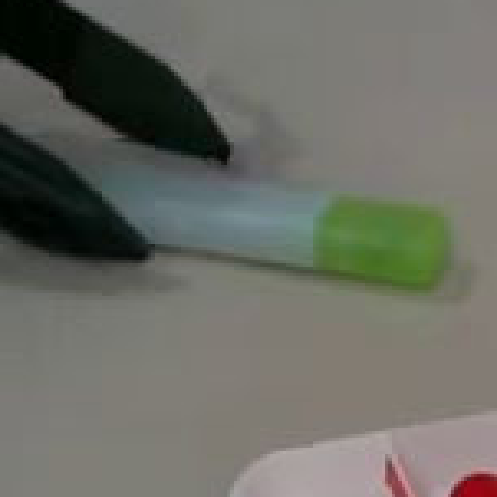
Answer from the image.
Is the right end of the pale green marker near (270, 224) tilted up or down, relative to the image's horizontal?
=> down
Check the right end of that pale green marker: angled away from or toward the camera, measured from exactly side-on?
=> toward the camera
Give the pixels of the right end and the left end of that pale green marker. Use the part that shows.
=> (449, 255) and (75, 190)
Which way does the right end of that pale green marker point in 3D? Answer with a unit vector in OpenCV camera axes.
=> [0.92, 0.13, -0.36]
